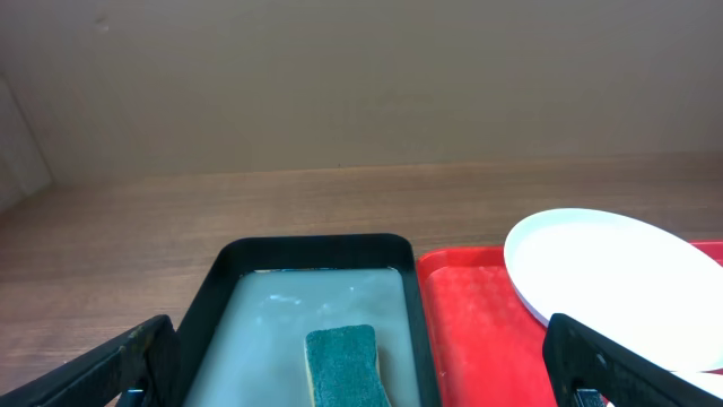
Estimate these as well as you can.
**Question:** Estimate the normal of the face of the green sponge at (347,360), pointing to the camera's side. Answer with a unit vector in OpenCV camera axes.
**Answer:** [-0.05, -0.85, -0.52]

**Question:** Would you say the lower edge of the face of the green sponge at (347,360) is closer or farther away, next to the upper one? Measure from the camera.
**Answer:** Closer

